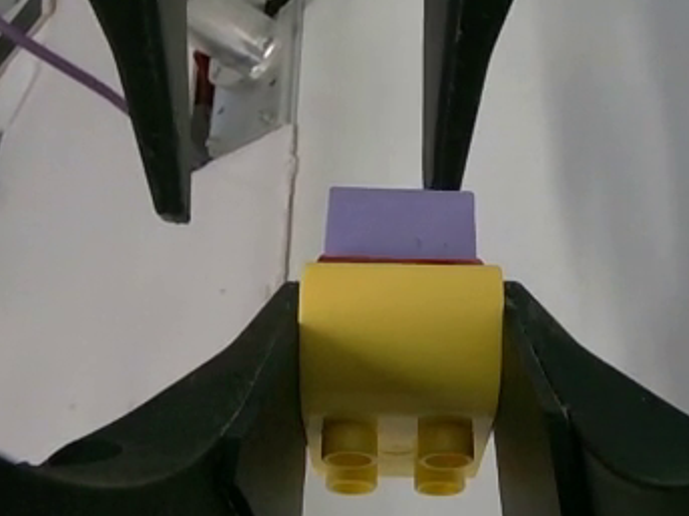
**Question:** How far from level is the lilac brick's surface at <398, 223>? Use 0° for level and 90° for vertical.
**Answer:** 44 degrees

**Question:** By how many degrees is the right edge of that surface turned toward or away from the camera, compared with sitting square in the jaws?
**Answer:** 4 degrees away from the camera

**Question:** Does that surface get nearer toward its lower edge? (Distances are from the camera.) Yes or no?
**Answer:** yes

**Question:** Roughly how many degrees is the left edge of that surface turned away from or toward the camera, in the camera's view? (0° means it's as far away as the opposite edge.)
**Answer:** 4 degrees toward the camera

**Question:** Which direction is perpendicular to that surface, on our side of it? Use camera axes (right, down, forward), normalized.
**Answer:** x=-0.01, y=-0.52, z=-0.86

